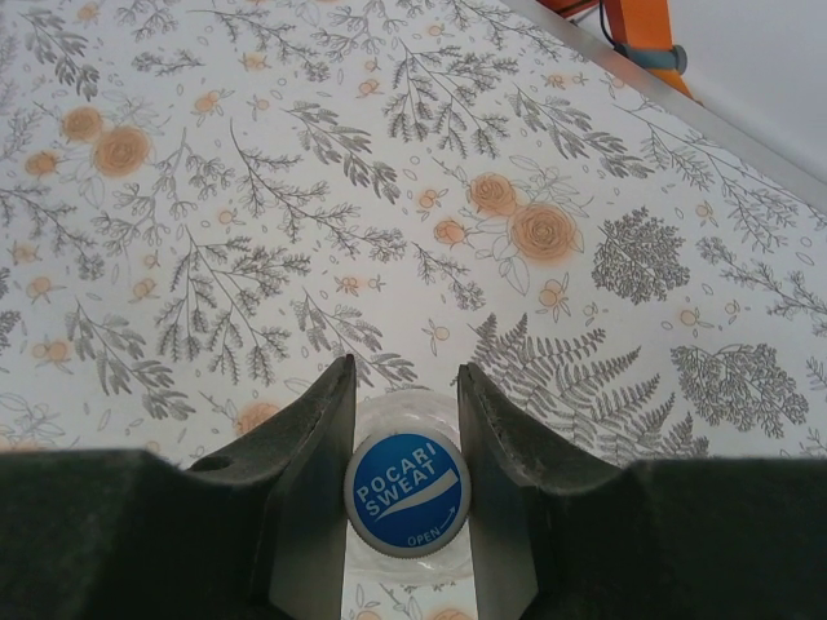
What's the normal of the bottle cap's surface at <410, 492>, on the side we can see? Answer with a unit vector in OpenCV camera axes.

x=-0.04, y=-0.24, z=-0.97

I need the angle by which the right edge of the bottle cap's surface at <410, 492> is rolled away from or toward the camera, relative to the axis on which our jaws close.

2 degrees toward.

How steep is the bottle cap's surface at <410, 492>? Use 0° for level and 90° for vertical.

4 degrees.

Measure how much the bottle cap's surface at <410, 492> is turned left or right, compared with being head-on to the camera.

2 degrees left.

